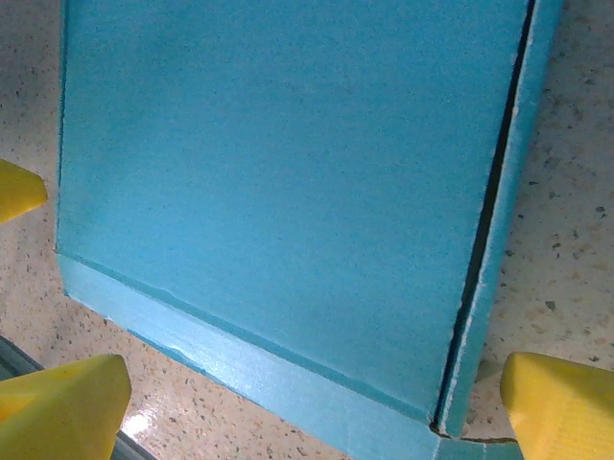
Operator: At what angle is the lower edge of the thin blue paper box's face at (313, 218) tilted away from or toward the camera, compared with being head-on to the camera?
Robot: Away by 2 degrees
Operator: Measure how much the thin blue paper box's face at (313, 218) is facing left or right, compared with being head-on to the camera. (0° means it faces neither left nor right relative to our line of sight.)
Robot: Left by 31 degrees
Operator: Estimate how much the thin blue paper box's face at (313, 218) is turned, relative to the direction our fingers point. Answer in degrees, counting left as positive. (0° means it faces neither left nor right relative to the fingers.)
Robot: 33
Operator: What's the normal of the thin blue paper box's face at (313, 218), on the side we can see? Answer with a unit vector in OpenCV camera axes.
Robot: (-0.52, 0.06, -0.85)
